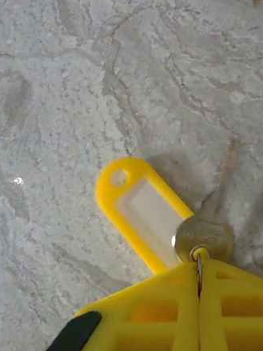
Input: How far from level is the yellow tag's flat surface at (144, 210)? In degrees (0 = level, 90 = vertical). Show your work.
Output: Normal (right, down, forward): (-0.42, -0.15, -0.89)
Up: (-0.44, -0.17, -0.88)
Result: 2°
